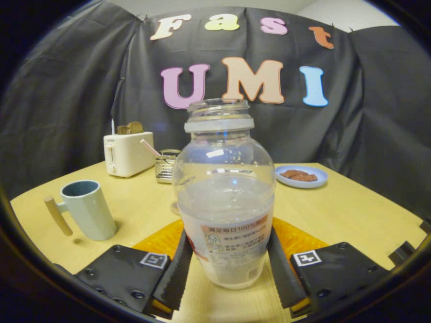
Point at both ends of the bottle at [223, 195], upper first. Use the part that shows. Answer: [216, 98] and [234, 289]
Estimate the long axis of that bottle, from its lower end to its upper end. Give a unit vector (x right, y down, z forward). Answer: [-0.07, -1.00, -0.06]
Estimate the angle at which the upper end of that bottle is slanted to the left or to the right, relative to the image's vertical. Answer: Left by 5 deg.
